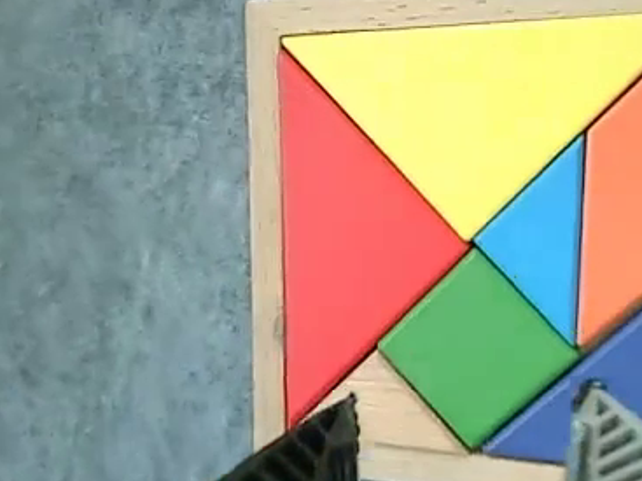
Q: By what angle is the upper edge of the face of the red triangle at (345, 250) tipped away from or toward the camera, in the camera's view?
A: Toward by 5 degrees
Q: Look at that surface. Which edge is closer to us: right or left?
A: Right
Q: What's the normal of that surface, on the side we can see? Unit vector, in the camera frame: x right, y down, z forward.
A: (-0.45, 0.07, -0.89)
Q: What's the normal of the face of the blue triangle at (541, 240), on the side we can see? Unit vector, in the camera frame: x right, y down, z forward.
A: (-0.43, 0.08, -0.90)
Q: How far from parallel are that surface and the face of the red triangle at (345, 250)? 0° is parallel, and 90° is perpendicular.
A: 2 degrees
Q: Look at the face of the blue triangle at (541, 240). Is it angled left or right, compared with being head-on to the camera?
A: Left
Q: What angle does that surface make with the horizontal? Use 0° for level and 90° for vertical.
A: 1 degree
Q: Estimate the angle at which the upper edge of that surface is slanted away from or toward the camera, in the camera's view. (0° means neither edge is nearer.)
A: Toward by 5 degrees
